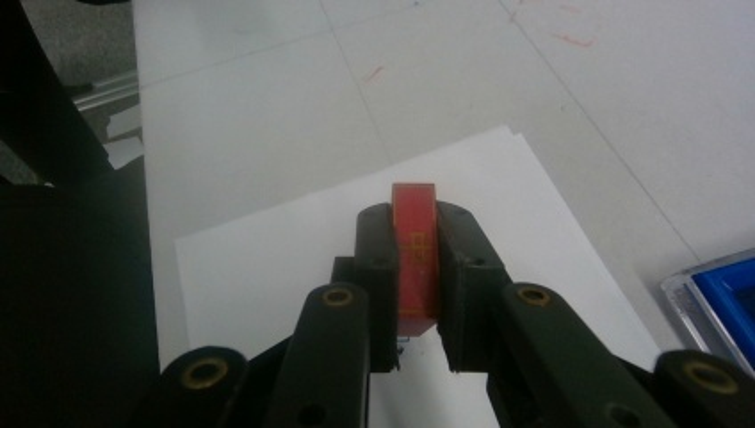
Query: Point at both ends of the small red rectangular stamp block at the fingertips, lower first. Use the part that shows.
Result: (419, 336) and (415, 183)
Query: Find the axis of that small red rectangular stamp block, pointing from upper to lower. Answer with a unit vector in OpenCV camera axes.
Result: [-0.02, 0.89, -0.45]
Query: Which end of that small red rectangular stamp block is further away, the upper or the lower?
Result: Upper.
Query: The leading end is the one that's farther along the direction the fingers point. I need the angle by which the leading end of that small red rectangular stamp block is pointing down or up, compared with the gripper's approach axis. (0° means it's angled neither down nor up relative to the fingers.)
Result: 45° up.
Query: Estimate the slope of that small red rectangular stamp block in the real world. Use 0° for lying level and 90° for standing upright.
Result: 0°.
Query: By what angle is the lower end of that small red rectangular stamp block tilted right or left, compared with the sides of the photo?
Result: 2° right.
